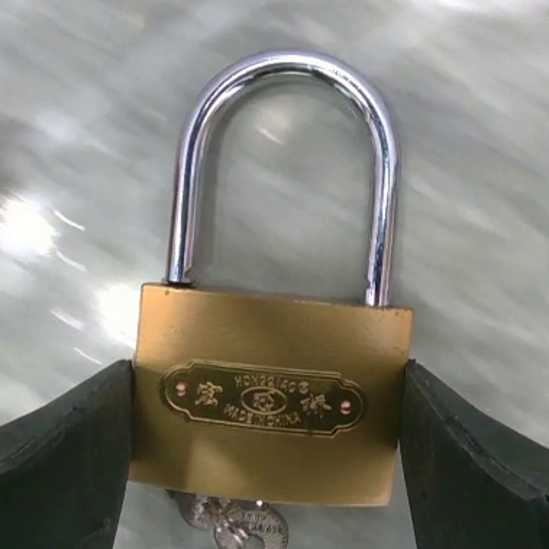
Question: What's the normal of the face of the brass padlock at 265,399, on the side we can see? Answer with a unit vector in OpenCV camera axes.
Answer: [-0.03, -0.01, -1.00]

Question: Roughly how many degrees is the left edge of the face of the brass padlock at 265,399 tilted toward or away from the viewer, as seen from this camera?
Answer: 3° away

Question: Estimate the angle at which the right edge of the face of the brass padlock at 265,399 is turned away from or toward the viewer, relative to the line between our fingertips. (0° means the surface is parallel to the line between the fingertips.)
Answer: 0°

